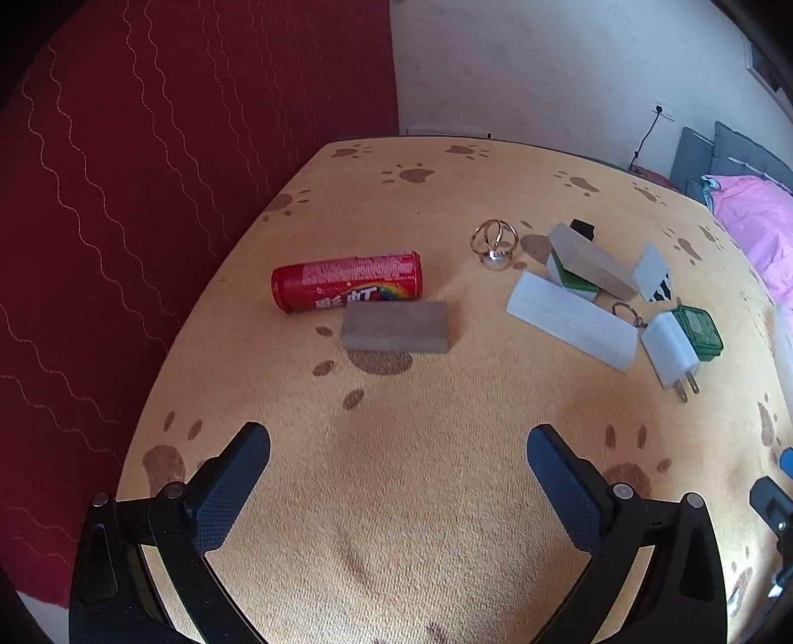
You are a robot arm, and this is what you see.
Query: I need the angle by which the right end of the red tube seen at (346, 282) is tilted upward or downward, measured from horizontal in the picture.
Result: up by 7°
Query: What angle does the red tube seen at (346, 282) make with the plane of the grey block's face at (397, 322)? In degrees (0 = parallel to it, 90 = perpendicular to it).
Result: 0°
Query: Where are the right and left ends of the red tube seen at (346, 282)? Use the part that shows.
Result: (422, 275) and (271, 292)
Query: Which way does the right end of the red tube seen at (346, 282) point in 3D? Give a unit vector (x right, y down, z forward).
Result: (1.00, -0.09, -0.04)
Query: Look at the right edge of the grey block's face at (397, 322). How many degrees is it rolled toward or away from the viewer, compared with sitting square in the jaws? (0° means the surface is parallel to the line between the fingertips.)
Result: toward by 5°
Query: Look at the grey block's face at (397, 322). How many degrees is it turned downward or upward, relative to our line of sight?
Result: up by 35°
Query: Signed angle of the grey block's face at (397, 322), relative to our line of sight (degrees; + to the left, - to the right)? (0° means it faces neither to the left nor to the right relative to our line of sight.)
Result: 5
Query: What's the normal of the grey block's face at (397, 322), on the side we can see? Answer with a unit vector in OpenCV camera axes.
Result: (-0.08, -0.57, -0.82)
